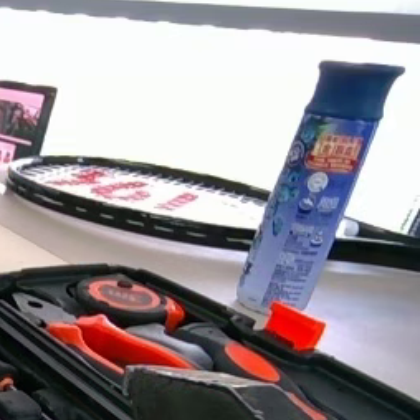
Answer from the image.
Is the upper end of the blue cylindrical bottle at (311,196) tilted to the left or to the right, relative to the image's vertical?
Right
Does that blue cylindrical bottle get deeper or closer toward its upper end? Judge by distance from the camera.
Closer
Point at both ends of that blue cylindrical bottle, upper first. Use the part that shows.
(366,63) and (264,312)
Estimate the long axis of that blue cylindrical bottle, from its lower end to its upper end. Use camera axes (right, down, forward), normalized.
x=0.25, y=-0.95, z=-0.20
